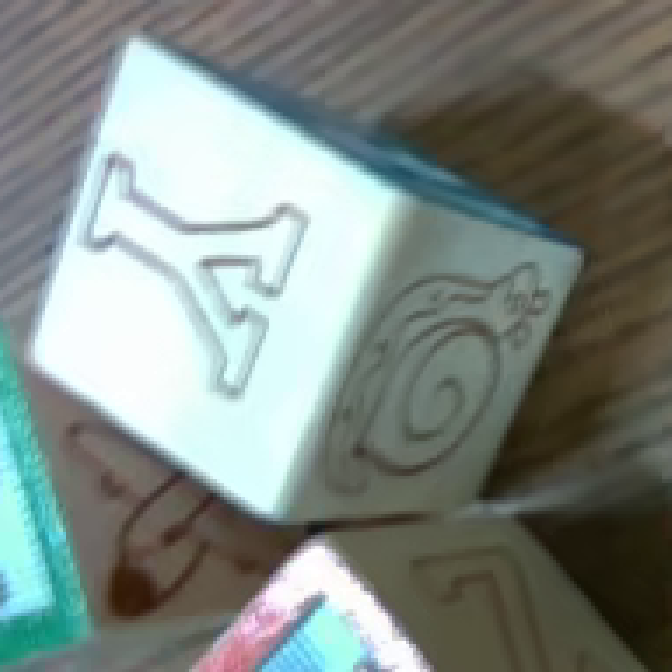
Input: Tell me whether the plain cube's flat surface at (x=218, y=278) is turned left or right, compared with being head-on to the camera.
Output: left
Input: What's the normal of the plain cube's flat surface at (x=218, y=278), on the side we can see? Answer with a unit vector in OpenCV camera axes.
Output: x=-0.63, y=-0.05, z=-0.78
